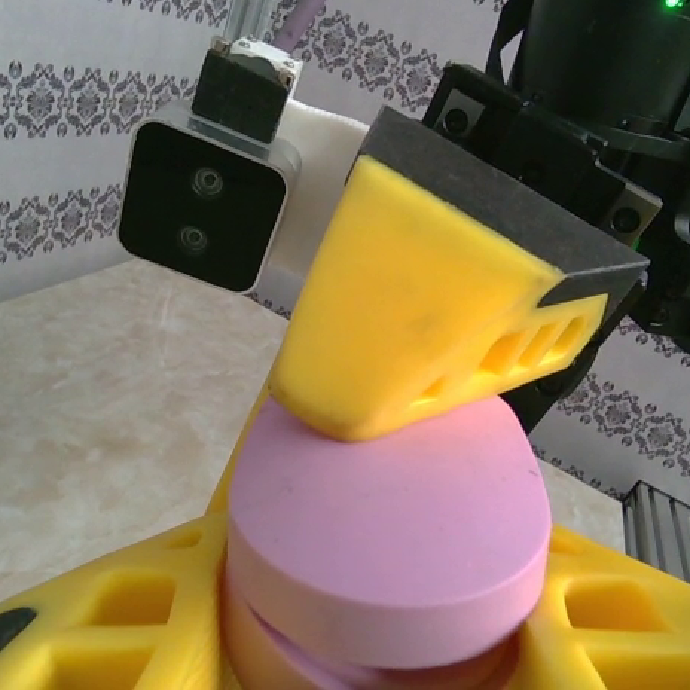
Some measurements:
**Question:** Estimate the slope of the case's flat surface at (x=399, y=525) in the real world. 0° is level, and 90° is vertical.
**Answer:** 15 degrees

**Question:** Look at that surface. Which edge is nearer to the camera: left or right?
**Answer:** the left edge

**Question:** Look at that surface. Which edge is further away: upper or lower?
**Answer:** the upper edge

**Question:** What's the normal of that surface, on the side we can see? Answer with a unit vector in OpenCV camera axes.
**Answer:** (0.09, -0.88, -0.46)

